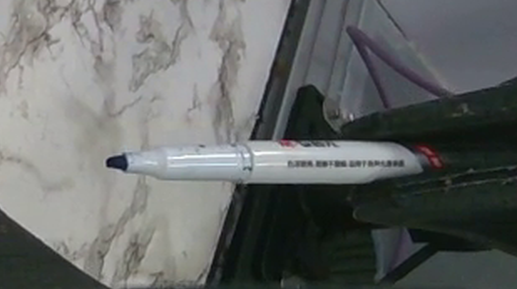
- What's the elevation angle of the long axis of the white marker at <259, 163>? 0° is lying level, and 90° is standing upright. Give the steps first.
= Ends: right <441, 160>; left <106, 164>
Axis, left to right (right, down, forward): x=0.85, y=-0.02, z=0.53
Up: x=0.83, y=-0.24, z=-0.50
Result: 26°
